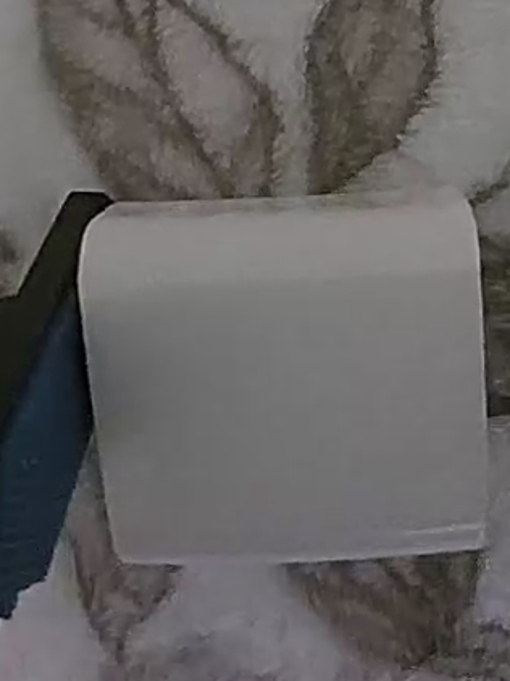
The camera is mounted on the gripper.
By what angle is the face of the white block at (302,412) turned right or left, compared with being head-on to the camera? Left by 3°
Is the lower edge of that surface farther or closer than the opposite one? Farther
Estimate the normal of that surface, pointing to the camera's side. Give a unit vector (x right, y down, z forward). (-0.09, 0.35, -0.93)
